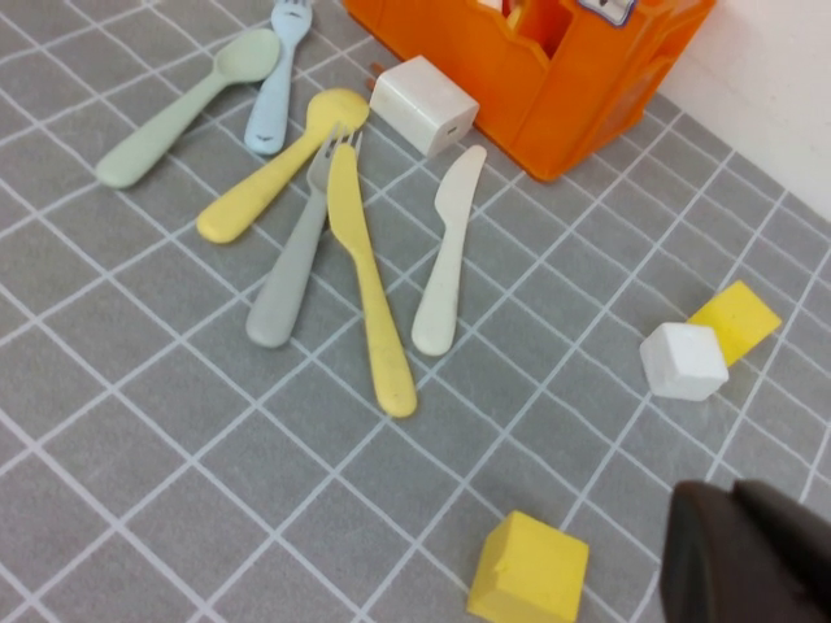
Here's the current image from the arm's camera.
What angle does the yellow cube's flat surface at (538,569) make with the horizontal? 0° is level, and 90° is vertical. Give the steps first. Normal (right, down, forward): (0.30, -0.55, -0.78)
Up: (0.31, -0.56, -0.77)
Result: 1°.
